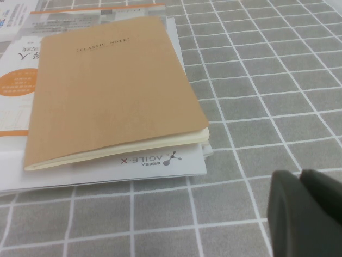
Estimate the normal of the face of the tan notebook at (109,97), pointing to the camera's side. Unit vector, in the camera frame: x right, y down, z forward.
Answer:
x=-0.10, y=-0.72, z=-0.69
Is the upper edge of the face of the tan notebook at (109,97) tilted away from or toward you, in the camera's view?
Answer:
away from me
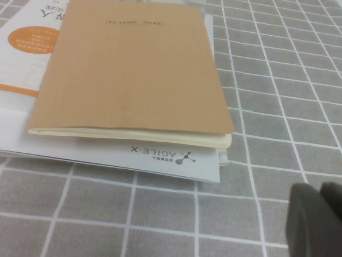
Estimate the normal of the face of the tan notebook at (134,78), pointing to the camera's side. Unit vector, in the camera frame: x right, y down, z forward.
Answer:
x=0.08, y=-0.74, z=-0.67
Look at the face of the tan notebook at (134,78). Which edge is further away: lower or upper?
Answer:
the upper edge
